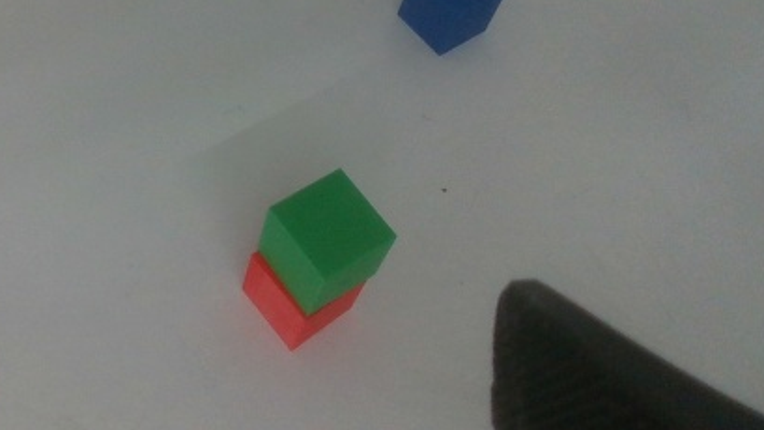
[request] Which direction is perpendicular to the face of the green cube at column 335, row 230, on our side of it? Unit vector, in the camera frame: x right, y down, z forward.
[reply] (0.27, -0.37, -0.89)
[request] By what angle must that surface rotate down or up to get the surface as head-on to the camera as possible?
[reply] turn it down by 21 degrees
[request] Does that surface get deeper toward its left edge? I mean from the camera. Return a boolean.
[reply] false
